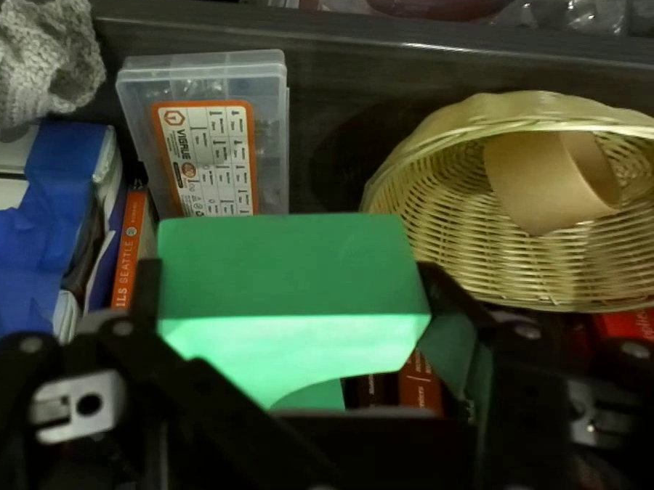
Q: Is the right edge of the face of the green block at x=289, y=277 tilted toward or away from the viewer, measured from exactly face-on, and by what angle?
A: 9 deg away from the viewer
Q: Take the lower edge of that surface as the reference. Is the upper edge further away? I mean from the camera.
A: yes
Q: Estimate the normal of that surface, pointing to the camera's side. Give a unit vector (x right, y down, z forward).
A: x=0.17, y=-0.65, z=-0.74
